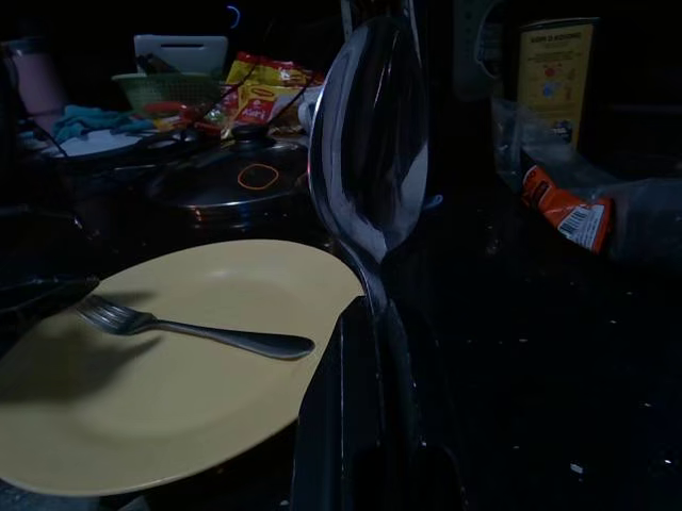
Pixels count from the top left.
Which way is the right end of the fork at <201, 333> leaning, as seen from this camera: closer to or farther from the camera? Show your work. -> Ends: right <313, 351>; left <74, 311>
Axis, left to right (right, down, forward): (0.93, 0.06, -0.37)
Result: closer to the camera
